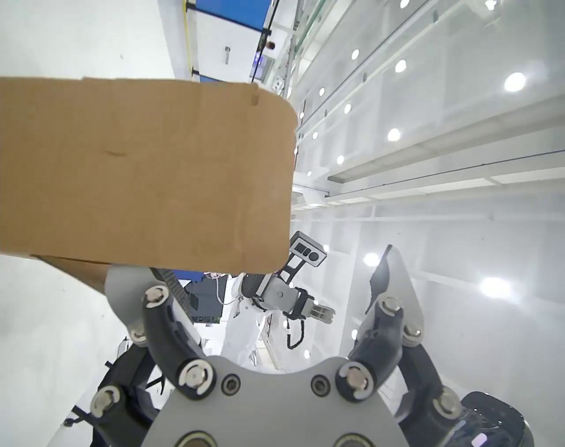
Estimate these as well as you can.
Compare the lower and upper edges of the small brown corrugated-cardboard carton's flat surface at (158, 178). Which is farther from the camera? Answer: Upper
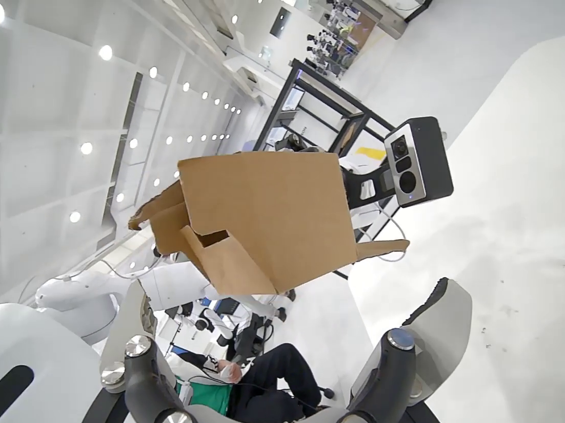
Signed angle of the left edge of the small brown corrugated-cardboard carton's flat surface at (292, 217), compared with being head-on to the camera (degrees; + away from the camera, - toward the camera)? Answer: -39
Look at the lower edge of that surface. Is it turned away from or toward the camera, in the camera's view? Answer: Toward
